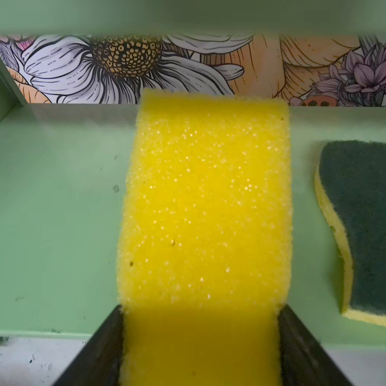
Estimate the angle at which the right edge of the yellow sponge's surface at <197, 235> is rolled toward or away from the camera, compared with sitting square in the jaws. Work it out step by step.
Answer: Normal (right, down, forward): [-0.06, -0.23, -0.97]
Line between the fingertips: [1.00, 0.00, -0.02]
Result: 2 degrees toward
